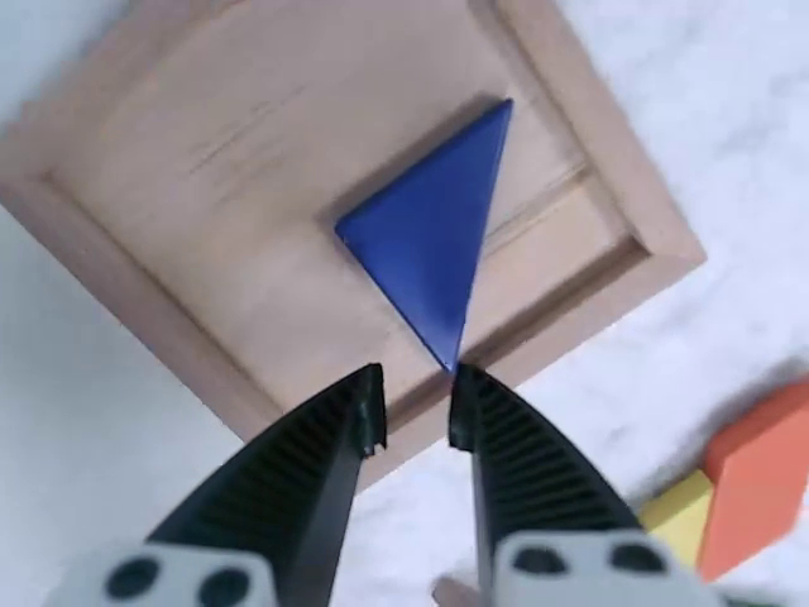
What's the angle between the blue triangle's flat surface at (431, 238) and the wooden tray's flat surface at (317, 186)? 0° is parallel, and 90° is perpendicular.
3 deg.
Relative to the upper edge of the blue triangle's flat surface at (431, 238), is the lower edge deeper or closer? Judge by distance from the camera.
Deeper.
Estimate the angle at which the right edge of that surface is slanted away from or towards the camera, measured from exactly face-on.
3 deg away.
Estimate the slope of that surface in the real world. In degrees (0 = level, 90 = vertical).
3 deg.
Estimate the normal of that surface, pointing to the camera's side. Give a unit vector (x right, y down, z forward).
(0.01, 0.31, -0.95)
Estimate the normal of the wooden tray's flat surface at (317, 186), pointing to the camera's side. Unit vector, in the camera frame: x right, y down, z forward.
(-0.03, 0.34, -0.94)
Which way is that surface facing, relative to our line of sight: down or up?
Down.
